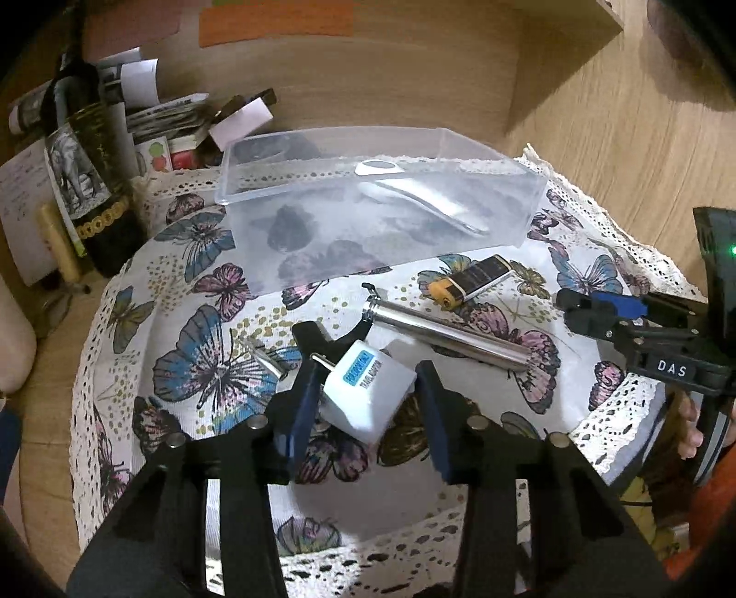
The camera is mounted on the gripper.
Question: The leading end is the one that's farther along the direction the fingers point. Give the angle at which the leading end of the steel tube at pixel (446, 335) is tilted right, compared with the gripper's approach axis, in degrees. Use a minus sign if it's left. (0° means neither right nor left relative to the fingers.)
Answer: -68

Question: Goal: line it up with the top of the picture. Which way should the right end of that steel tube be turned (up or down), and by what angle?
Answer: turn it up by 19 deg

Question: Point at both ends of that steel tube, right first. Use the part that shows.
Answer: (528, 364) and (363, 306)

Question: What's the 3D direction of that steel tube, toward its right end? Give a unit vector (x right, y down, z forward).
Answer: (0.91, 0.32, -0.28)

